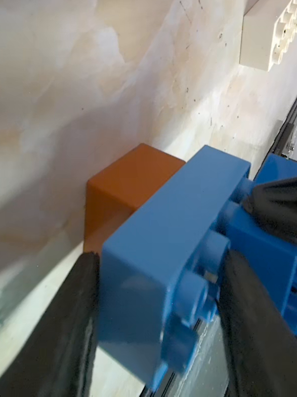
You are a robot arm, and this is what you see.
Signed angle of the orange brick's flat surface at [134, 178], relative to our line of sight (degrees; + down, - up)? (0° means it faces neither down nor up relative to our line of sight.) -52
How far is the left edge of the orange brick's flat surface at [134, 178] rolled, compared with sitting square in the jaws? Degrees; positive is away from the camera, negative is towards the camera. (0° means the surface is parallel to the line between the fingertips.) -7
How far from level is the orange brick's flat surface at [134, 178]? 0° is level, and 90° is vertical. 87°.
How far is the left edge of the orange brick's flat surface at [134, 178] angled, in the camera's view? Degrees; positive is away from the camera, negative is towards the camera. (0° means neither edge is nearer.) -8
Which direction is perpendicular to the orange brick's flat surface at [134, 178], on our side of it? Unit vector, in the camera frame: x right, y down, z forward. [0.11, -0.76, -0.64]
